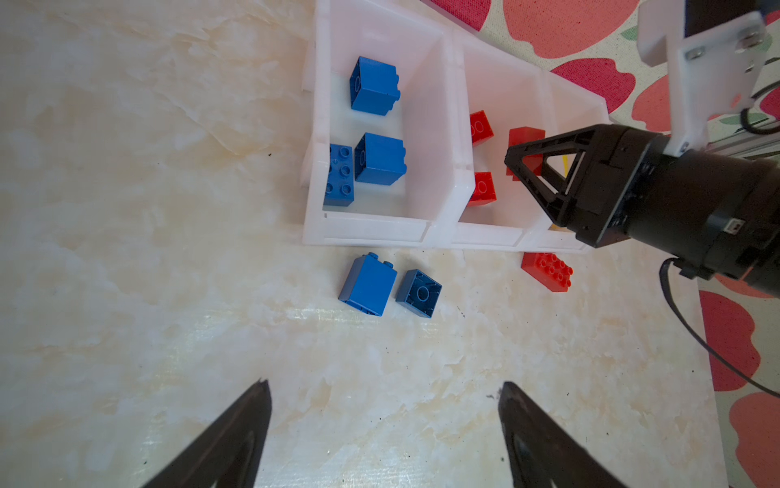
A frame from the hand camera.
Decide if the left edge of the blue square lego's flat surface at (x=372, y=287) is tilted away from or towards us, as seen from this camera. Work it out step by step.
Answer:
Normal (right, down, forward): [0.41, -0.17, -0.90]
Result: Towards.
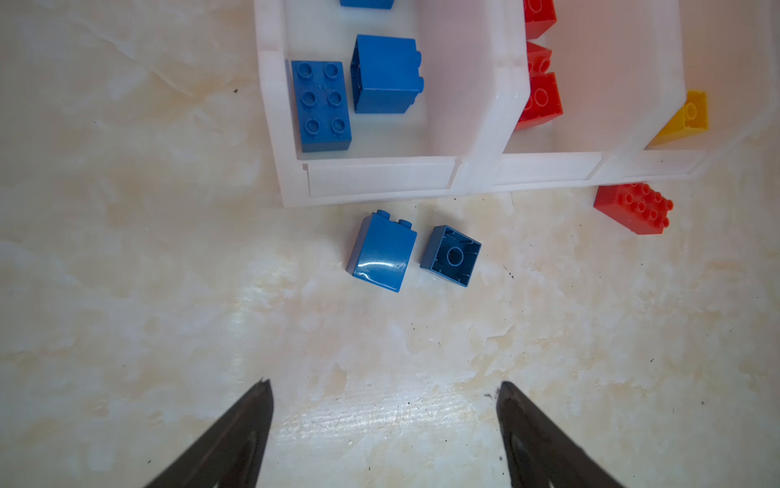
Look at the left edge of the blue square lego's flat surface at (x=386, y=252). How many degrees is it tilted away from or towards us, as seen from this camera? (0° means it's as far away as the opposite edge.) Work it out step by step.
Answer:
Normal (right, down, forward): [0.25, -0.01, -0.97]
Result: 14 deg towards.
